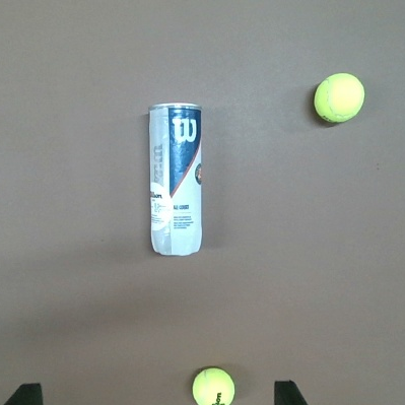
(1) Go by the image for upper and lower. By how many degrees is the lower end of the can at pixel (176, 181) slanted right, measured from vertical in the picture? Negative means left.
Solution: 3
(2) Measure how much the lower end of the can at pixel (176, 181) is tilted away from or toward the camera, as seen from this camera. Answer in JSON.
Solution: {"direction": "away", "degrees": 3}
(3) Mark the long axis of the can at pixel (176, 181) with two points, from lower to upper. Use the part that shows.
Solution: (180, 255) and (172, 103)
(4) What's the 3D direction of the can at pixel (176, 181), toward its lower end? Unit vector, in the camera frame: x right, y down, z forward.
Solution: [0.04, 0.99, 0.11]
